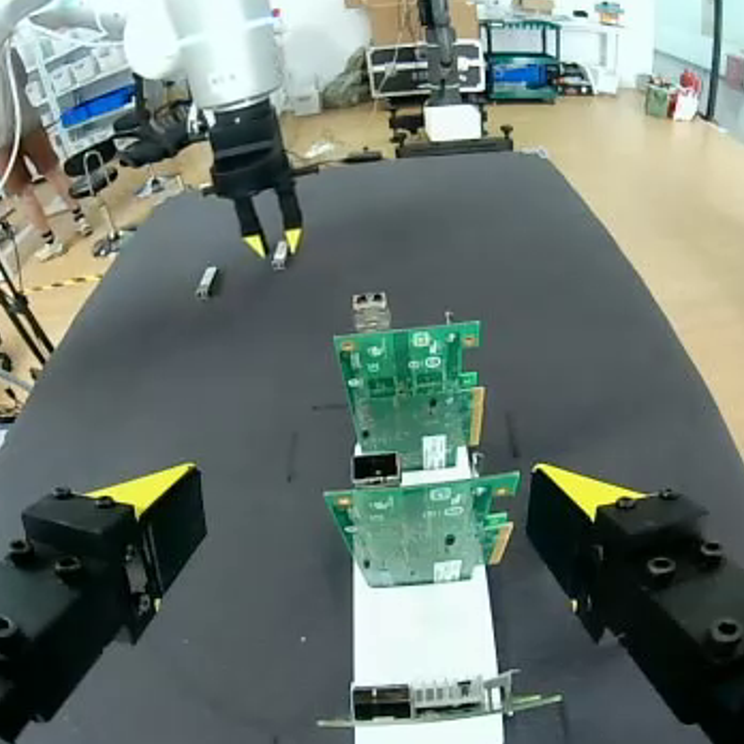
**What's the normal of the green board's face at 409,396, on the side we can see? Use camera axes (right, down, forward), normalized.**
[0.06, 0.76, -0.65]

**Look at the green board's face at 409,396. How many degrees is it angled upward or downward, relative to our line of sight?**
53° downward.

